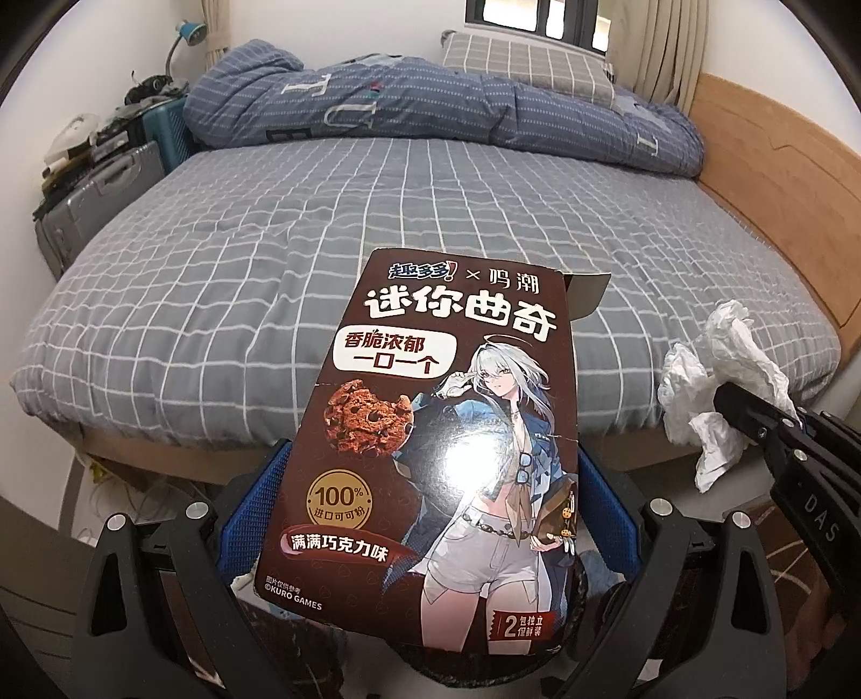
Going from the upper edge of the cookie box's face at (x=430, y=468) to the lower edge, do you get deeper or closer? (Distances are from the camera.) closer
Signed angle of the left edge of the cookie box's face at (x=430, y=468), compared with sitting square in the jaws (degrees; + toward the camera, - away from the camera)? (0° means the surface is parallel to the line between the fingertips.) -2
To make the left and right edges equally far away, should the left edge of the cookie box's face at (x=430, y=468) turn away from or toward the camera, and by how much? turn it toward the camera by 1 degree
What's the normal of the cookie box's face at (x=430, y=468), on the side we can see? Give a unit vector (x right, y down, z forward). (-0.01, -0.59, -0.81)
